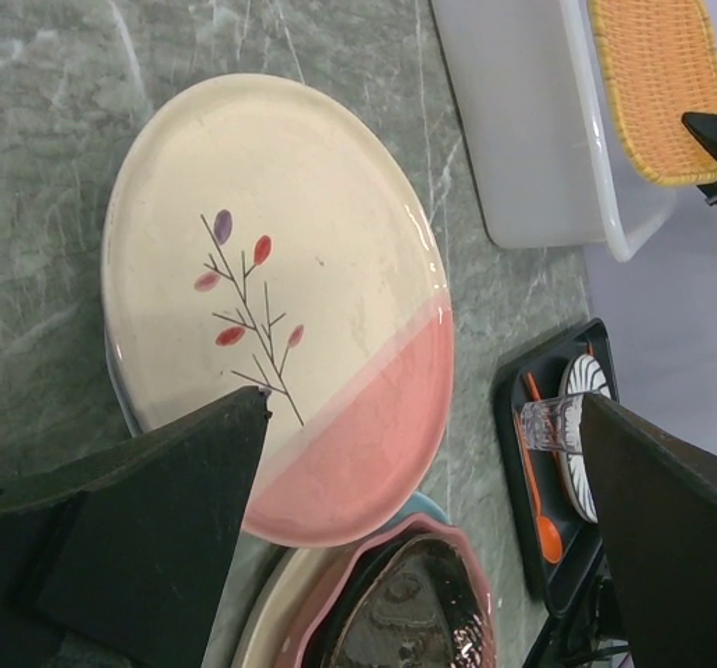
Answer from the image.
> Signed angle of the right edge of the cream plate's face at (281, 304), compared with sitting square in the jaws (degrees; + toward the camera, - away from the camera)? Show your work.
Normal (right, down, forward): (0.76, -0.13, -0.63)
Line between the fingertips: (0.99, 0.01, -0.16)
Result: -59
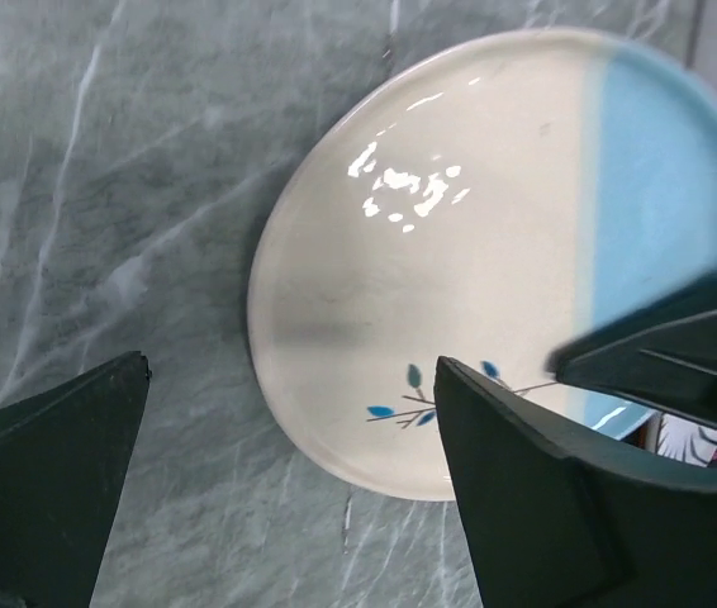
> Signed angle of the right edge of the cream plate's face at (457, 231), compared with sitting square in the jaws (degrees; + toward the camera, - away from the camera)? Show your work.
Normal (right, down, forward): (0.29, 0.40, -0.87)
Line between the fingertips: (1.00, 0.01, 0.09)
Result: -12
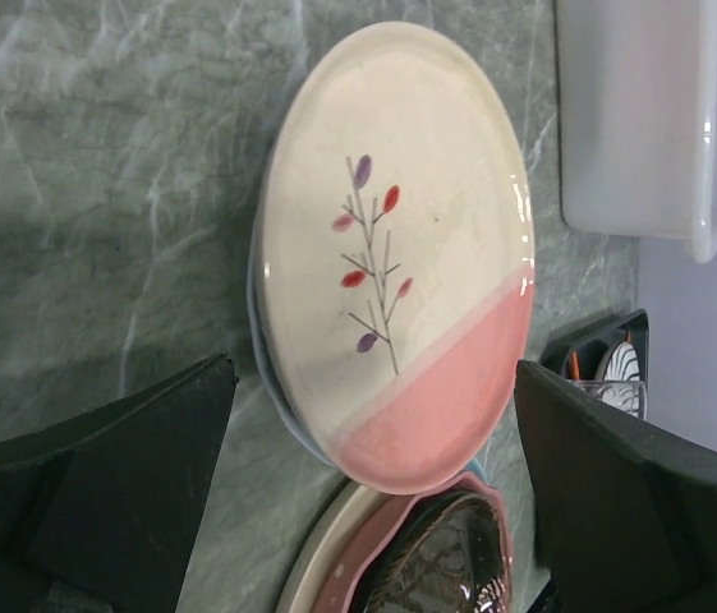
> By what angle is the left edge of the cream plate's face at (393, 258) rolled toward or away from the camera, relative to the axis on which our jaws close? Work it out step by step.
Normal (right, down, forward): (0.74, 0.04, -0.67)
Line between the fingertips: (1.00, 0.01, -0.08)
Result: 52° toward the camera
